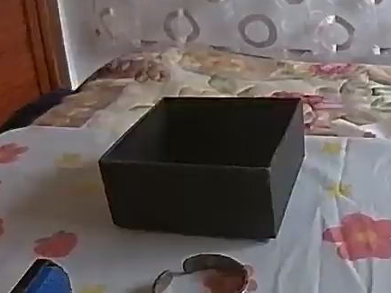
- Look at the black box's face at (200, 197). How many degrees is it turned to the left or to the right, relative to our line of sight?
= Left by 22 degrees
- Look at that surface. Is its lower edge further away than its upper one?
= Yes
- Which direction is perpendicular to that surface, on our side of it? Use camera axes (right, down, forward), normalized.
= (-0.32, 0.46, -0.83)
